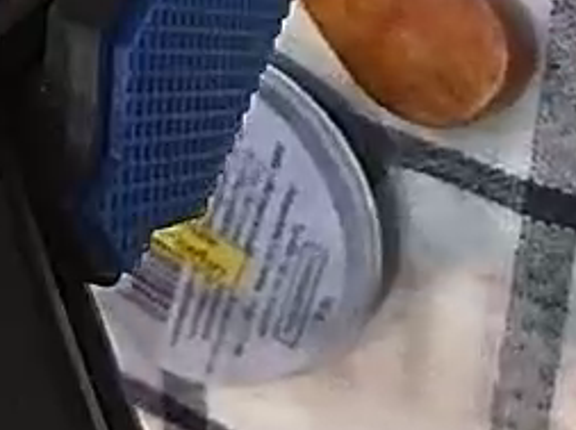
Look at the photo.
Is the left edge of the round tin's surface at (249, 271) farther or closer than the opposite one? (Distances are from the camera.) Farther
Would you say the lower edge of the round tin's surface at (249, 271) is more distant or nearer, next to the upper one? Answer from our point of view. More distant
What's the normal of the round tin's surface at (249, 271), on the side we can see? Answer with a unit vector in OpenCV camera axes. [-0.47, 0.27, -0.84]
